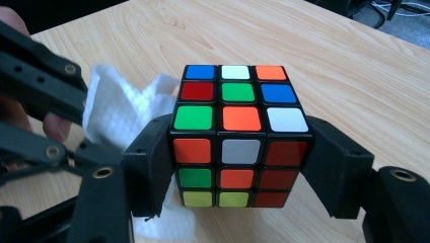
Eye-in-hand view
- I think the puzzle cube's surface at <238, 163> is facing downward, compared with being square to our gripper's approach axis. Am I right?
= yep
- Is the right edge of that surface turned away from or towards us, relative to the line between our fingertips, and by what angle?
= 0 degrees
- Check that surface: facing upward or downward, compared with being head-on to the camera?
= down
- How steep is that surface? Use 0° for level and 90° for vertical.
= 75 degrees
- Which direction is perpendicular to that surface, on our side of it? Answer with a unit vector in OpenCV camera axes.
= x=0.00, y=0.61, z=-0.79
